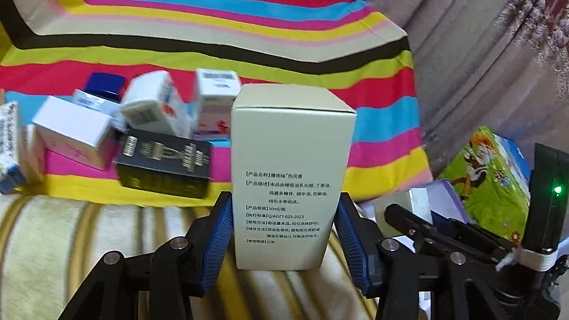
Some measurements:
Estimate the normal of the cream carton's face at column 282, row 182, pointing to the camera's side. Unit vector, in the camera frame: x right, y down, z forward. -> [0.05, 0.41, -0.91]
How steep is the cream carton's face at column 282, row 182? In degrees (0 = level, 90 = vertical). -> 62°.
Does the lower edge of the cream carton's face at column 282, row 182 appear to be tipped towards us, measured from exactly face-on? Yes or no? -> No.
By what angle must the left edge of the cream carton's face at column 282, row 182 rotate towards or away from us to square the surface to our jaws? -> Turn it away from us by 2°.
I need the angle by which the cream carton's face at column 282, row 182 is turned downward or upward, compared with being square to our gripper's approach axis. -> Downward by 2°.
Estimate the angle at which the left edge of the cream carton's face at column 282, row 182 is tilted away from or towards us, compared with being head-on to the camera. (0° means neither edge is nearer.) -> Towards us by 3°.
